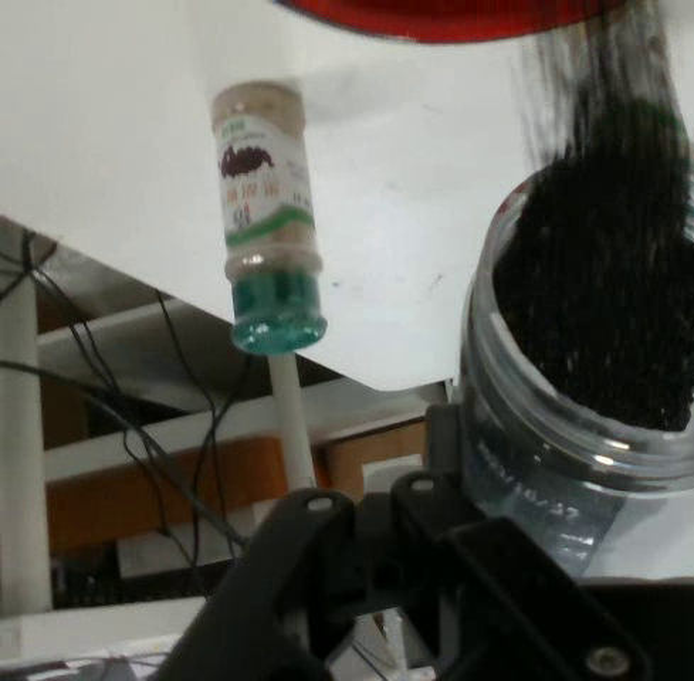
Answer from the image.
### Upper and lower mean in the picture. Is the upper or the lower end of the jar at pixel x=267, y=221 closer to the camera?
lower

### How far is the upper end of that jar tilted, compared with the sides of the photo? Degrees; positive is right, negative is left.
-7

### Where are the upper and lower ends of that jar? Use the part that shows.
x=249, y=82 and x=284, y=352

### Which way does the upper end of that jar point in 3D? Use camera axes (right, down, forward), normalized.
[-0.14, -0.95, 0.28]

